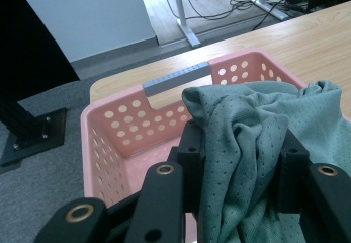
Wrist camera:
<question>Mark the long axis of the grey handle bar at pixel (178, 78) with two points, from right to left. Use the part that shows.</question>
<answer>(210, 66) and (144, 90)</answer>
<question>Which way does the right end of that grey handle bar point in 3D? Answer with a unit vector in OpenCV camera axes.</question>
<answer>(0.93, -0.38, 0.04)</answer>
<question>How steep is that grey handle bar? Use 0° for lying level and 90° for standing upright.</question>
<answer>0°</answer>
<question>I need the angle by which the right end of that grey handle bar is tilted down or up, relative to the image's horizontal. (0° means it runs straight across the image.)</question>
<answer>20° up</answer>
